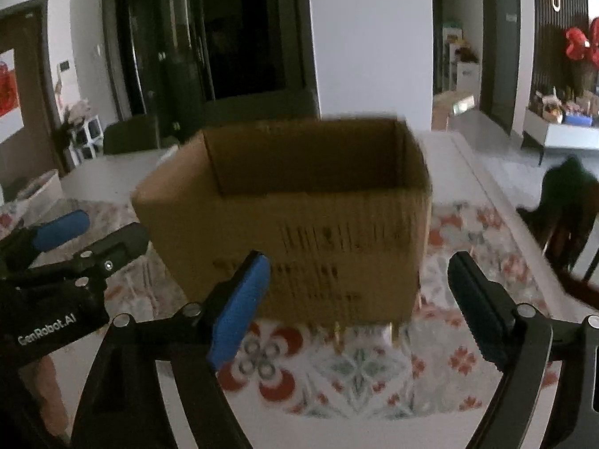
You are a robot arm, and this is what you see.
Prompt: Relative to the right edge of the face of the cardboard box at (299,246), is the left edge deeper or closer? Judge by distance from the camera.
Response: Deeper

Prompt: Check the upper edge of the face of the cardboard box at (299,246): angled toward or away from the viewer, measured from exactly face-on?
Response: Toward

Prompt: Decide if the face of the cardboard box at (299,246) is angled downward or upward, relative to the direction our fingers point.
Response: Down

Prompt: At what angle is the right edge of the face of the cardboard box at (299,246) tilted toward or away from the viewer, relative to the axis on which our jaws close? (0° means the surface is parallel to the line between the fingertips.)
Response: 1° toward

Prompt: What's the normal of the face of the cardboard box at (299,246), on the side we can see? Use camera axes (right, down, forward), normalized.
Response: [-0.19, 0.65, -0.74]

